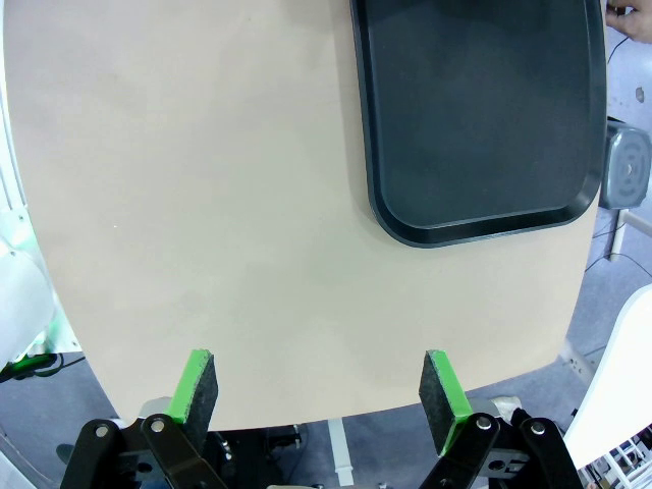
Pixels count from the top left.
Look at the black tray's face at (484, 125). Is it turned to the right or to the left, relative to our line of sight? right
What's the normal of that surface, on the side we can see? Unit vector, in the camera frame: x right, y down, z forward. (0.12, 0.40, -0.91)
